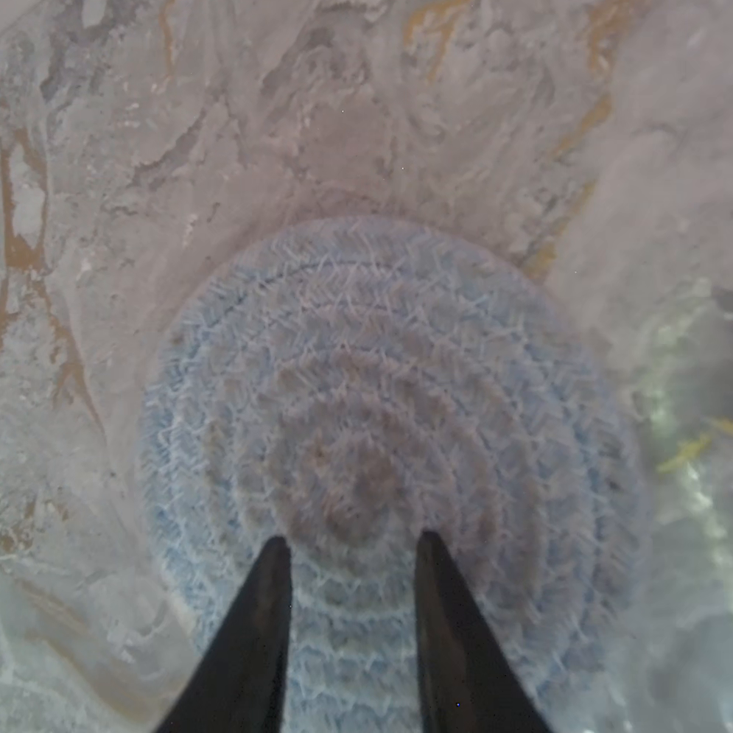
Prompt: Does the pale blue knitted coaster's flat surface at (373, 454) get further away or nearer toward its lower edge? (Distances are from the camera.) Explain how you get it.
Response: Normal (right, down, forward): [-0.22, 0.20, -0.95]
Result: Further away.

